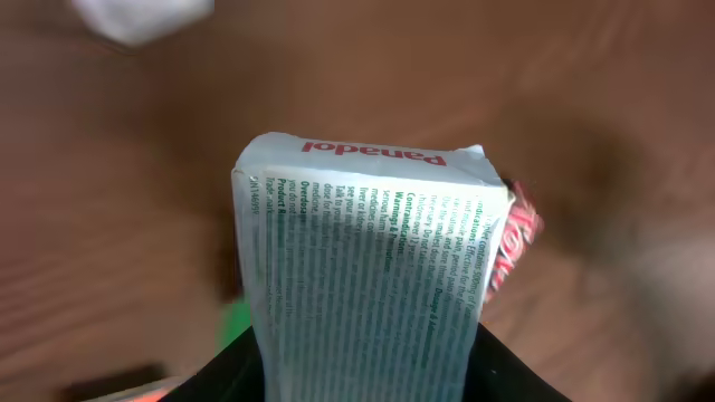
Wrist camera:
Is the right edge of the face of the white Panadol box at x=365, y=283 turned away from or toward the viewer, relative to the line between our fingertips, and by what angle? toward by 2 degrees
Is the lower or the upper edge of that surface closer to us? upper
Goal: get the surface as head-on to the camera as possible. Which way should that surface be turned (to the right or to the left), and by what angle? turn it right by 2 degrees
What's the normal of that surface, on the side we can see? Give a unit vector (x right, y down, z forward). (-0.05, 0.30, -0.95)
